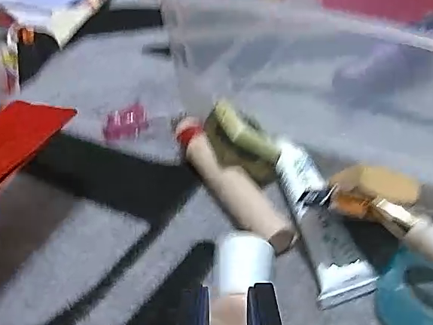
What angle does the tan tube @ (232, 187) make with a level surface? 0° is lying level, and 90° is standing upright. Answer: 0°
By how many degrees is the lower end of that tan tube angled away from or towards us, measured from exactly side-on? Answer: towards us by 40°
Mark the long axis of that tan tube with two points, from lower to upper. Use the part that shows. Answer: (288, 248) and (175, 126)
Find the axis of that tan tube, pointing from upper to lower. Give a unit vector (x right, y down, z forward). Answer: x=0.51, y=0.54, z=-0.67
